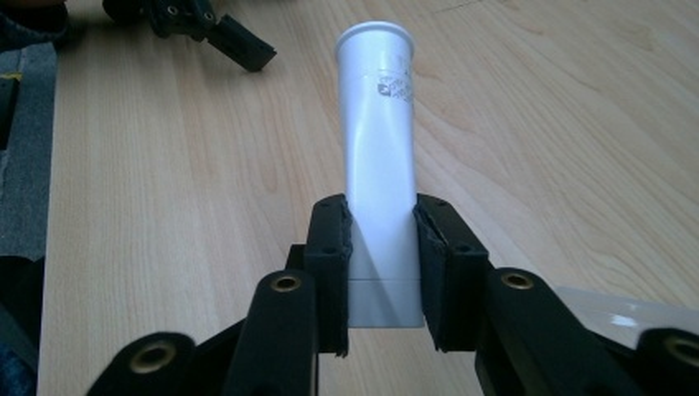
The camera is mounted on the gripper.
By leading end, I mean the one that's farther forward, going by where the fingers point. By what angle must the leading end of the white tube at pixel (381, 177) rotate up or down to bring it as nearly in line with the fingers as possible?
Turn it 64 degrees down.
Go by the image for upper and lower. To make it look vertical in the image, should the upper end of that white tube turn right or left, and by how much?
Turn it 3 degrees right.
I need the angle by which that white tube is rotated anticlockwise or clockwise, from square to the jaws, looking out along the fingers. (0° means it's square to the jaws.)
3 degrees anticlockwise.
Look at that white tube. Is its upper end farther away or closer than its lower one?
Farther away.
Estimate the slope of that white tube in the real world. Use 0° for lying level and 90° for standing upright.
21 degrees.
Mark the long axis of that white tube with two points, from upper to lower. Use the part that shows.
(371, 21) and (389, 326)
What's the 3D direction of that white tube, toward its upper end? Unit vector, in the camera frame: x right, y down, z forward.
[-0.05, -0.99, 0.14]
